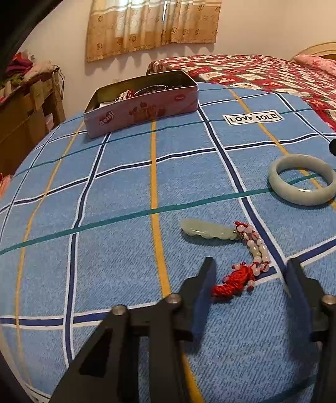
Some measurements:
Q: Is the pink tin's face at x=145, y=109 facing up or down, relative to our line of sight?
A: down
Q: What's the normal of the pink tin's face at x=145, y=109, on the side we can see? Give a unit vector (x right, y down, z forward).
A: (0.24, 0.68, -0.69)
